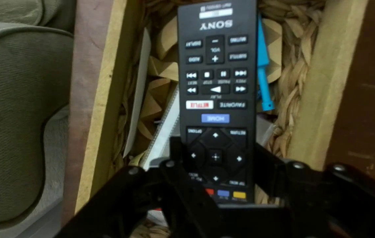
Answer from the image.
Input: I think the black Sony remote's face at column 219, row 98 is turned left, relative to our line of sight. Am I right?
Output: Yes.
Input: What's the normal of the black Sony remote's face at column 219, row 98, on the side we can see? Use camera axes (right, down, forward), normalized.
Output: [-0.31, 0.13, -0.94]
